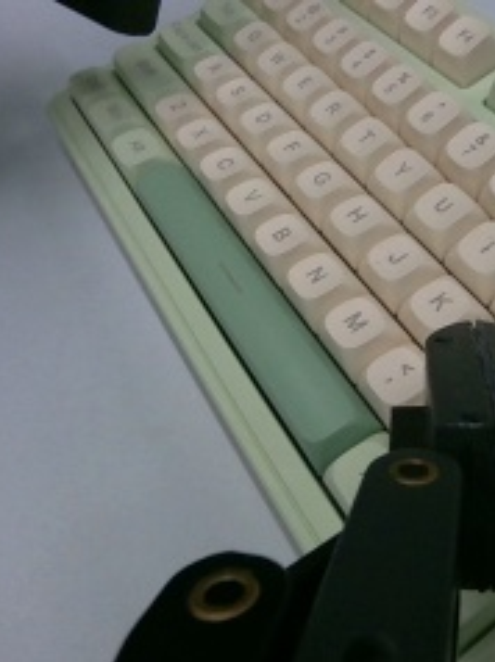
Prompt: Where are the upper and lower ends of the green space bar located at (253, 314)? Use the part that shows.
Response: (147, 164) and (349, 451)

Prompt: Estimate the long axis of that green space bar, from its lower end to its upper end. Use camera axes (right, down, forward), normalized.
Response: [-0.42, -0.65, 0.63]

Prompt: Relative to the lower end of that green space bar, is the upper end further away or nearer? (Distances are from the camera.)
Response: Further away

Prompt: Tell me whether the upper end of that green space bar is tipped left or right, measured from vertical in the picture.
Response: Left

